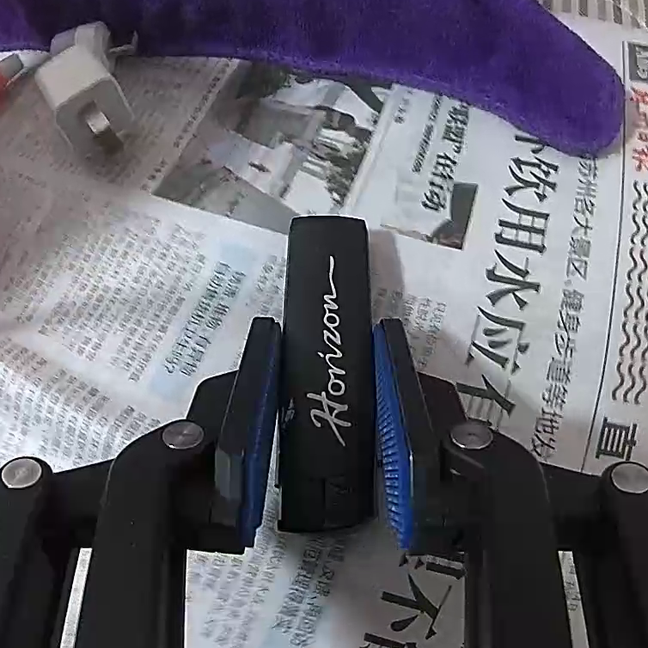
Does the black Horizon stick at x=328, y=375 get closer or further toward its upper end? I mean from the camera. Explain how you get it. Ends: upper x=328, y=216; lower x=327, y=533
Axis, lower to upper (right, down, forward): [0.01, -0.95, 0.32]
Result: Further.
